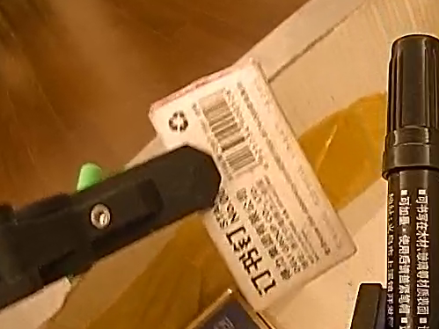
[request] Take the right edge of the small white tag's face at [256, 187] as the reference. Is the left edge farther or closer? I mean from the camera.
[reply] closer
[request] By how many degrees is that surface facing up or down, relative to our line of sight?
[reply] up by 5 degrees
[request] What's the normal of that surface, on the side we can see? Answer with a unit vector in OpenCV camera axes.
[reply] (0.08, -0.12, -0.99)
